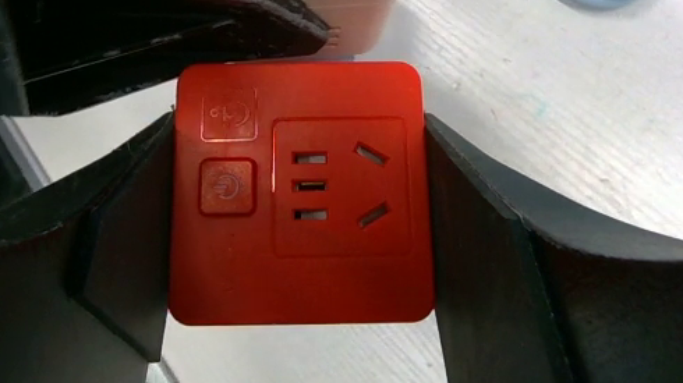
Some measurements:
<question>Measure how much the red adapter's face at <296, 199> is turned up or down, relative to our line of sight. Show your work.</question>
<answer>Normal (right, down, forward): [0.07, -0.09, -0.99]
Result: Up by 4 degrees</answer>
